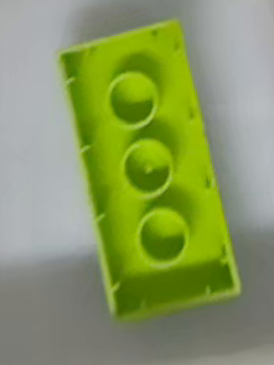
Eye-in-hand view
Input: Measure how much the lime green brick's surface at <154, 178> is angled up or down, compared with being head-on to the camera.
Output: 8° down.
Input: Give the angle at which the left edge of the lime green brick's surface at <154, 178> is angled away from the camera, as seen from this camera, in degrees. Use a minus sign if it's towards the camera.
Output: 4
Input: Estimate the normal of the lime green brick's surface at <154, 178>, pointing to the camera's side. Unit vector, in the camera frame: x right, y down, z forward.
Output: (-0.09, 0.14, -0.99)
